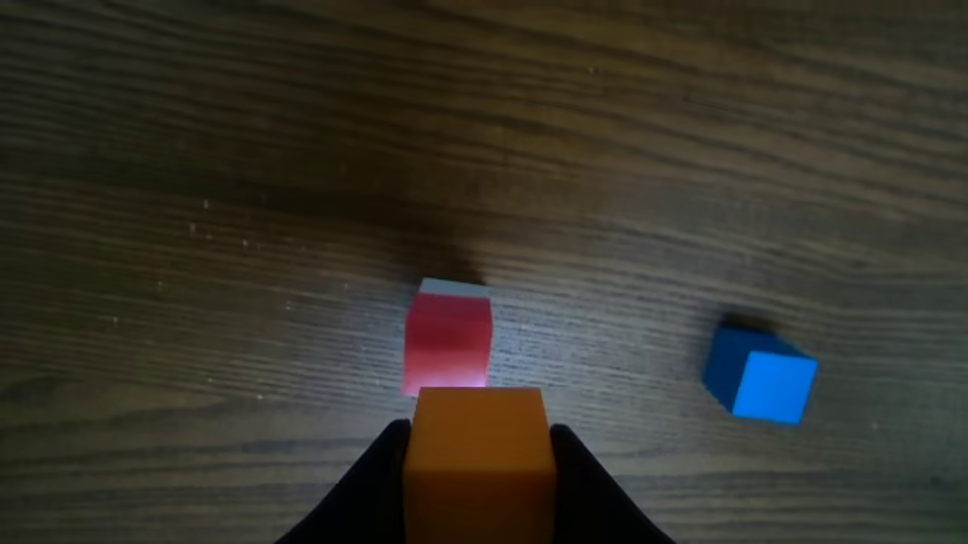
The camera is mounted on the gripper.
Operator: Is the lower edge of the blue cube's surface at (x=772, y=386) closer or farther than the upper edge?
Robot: farther
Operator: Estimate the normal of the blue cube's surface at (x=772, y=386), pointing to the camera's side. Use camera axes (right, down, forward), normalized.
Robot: (-0.01, 0.21, -0.98)
